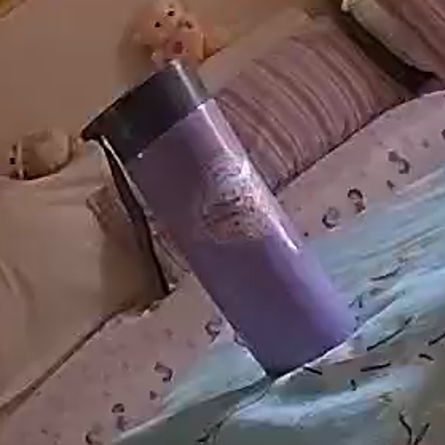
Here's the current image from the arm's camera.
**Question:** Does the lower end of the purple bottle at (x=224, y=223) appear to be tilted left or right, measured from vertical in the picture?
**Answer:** right

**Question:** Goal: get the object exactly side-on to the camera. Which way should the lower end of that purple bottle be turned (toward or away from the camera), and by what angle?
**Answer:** turn it 4° toward the camera

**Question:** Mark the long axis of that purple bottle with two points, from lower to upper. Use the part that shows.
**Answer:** (x=318, y=360) and (x=137, y=83)

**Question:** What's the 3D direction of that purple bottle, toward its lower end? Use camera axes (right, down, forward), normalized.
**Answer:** [0.58, 0.81, 0.07]

